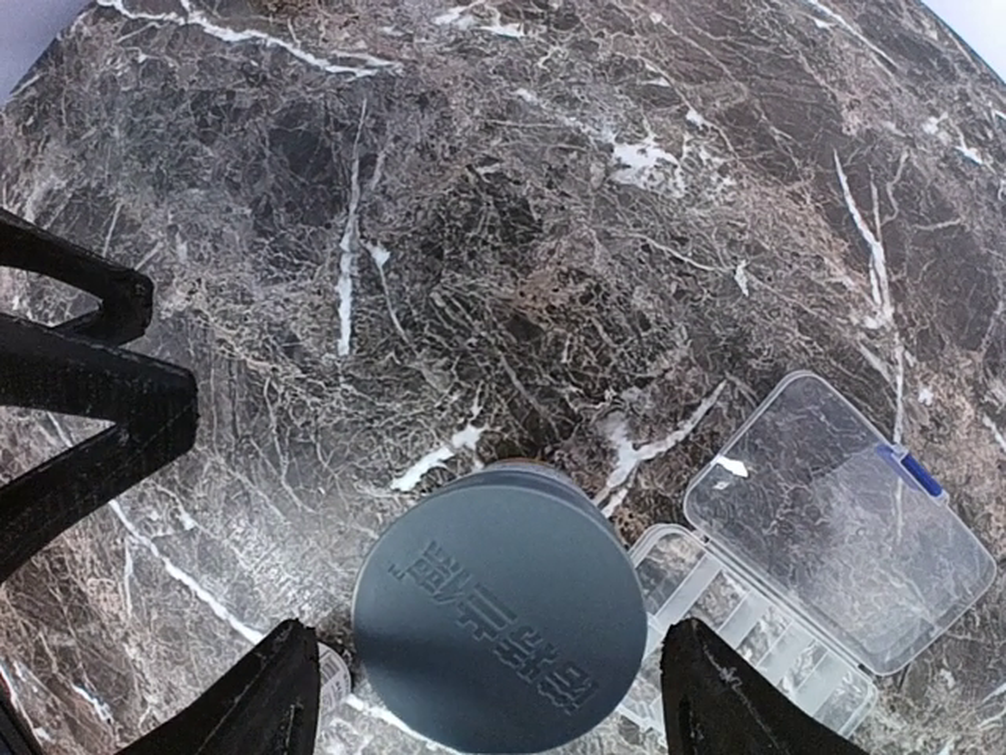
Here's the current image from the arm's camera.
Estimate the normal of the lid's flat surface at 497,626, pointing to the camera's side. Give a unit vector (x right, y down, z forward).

[-0.07, -0.13, -0.99]

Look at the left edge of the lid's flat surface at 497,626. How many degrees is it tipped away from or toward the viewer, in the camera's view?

away from the viewer by 5 deg

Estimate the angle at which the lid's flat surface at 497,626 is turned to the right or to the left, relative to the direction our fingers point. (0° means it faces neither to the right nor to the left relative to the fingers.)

to the left by 6 deg

